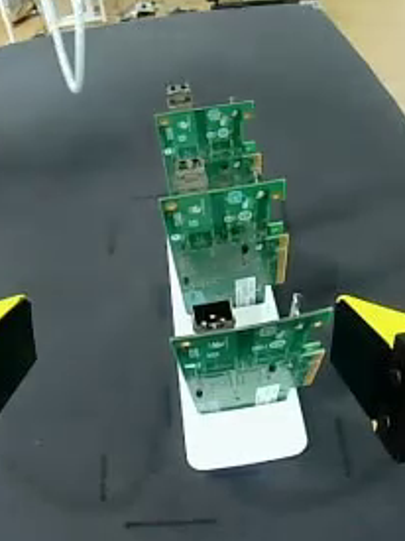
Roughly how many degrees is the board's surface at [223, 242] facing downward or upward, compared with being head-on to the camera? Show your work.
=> Normal (right, down, forward): x=0.13, y=0.82, z=-0.56
Result: 52 deg down
